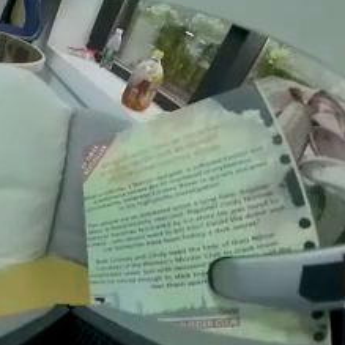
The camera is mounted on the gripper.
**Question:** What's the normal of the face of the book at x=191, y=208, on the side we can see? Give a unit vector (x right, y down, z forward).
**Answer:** x=-0.31, y=-0.32, z=-0.89

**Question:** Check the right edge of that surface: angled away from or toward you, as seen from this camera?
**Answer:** toward

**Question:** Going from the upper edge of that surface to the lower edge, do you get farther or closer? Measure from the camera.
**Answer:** closer

